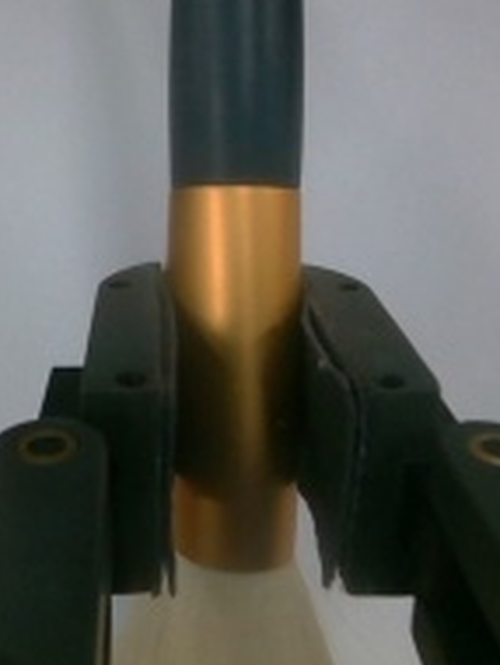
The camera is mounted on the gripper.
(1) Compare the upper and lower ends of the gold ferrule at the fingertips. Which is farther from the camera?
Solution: Lower
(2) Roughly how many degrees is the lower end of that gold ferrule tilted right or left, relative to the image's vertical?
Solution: 0 degrees
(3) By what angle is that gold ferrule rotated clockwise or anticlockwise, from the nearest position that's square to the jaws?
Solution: Anticlockwise by 2 degrees
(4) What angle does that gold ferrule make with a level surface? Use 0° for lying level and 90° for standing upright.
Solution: 34 degrees
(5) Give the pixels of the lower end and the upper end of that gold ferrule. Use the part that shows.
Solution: (236, 568) and (236, 186)
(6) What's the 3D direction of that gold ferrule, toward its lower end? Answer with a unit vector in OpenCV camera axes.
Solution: (-0.01, 0.96, 0.27)
